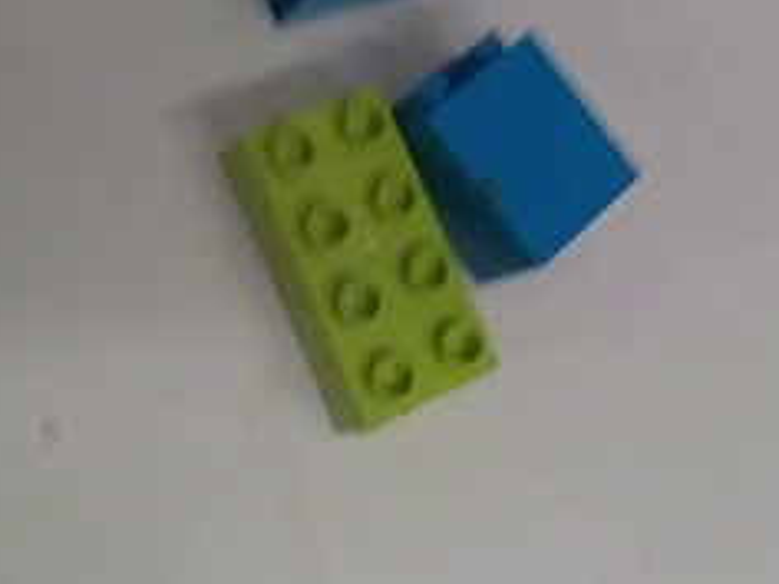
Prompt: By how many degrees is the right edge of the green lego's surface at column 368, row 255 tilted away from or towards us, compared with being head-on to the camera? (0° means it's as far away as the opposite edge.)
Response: 16° away from us.

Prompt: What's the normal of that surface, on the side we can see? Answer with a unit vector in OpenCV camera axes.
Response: [0.29, -0.08, -0.95]

